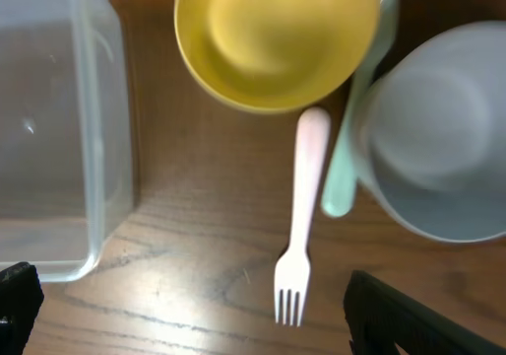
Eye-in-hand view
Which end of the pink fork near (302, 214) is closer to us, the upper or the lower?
The upper end.
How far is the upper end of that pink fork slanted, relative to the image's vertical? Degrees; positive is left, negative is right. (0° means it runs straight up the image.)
-8
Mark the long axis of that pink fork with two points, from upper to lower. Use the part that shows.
(317, 107) and (285, 325)
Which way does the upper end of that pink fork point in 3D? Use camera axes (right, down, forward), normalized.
(0.12, -0.99, -0.12)
